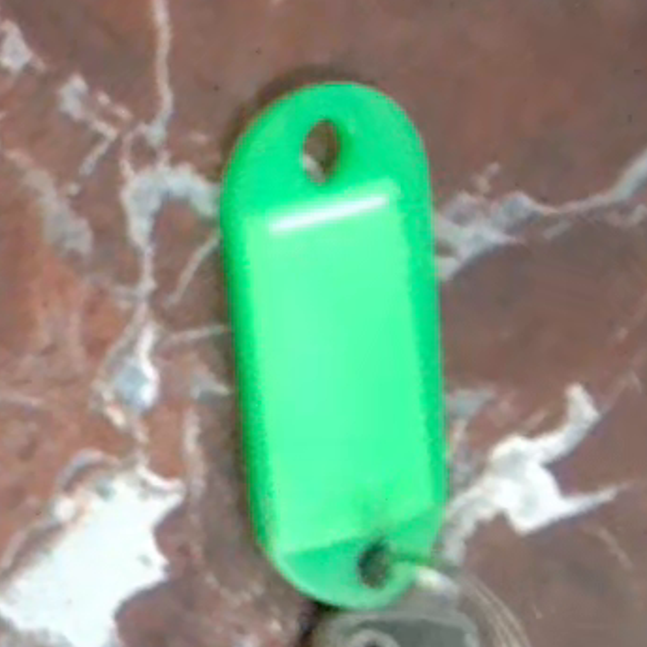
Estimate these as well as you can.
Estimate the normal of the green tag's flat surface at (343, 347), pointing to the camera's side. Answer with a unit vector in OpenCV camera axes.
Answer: x=0.71, y=0.07, z=-0.71
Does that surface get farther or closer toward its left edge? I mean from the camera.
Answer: Closer.
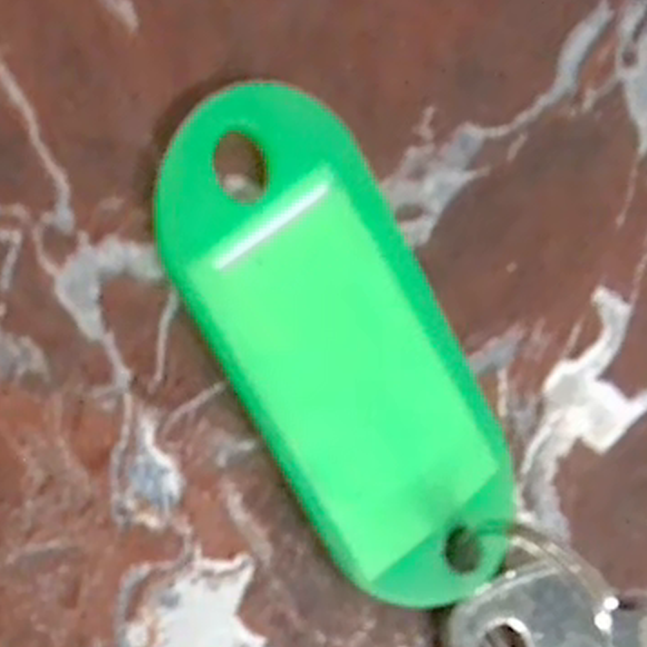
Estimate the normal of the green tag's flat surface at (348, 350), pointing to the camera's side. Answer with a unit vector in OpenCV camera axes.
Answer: x=0.47, y=-0.22, z=-0.86
